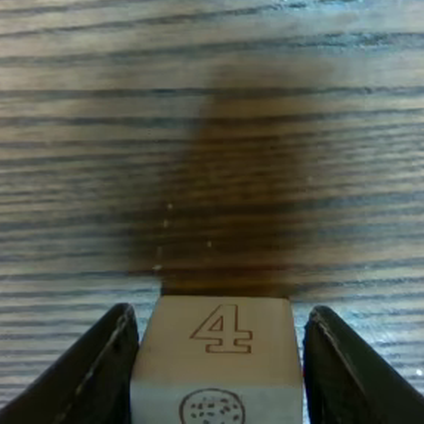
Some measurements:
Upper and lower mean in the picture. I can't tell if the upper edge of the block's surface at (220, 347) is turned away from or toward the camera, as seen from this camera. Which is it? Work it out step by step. Normal (right, down, forward): (0.01, -0.94, -0.35)
Result: away
